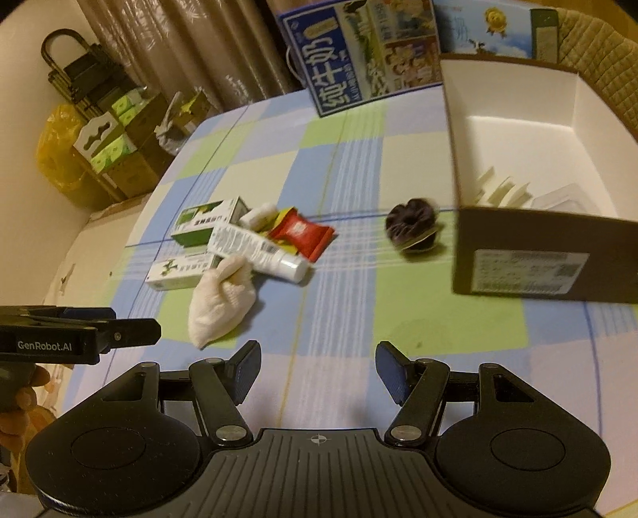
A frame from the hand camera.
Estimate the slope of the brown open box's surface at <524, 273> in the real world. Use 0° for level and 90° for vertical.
90 degrees
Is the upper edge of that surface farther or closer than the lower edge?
closer
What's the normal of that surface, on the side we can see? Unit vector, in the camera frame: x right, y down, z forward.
x=-0.25, y=0.82, z=-0.51
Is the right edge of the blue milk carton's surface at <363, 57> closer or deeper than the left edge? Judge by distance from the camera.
deeper
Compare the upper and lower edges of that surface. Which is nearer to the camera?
the upper edge
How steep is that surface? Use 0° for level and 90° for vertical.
89 degrees
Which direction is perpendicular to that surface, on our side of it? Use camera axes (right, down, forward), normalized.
x=0.18, y=0.77, z=-0.62
